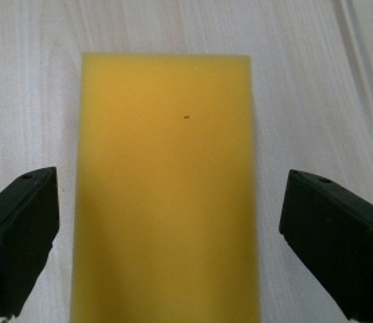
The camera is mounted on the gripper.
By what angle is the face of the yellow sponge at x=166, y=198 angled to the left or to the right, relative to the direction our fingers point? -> 0°
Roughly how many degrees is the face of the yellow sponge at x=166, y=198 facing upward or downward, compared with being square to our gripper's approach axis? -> up by 24°
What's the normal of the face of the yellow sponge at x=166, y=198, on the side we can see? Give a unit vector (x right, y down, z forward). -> x=0.15, y=-0.11, z=-0.98
